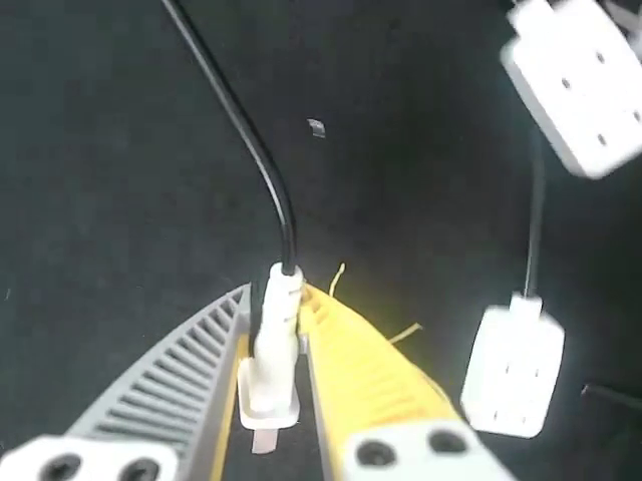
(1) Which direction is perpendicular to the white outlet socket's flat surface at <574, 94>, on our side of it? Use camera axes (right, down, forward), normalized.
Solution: [-0.08, 0.28, -0.96]
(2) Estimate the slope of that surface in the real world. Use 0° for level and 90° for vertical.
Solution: 4 deg
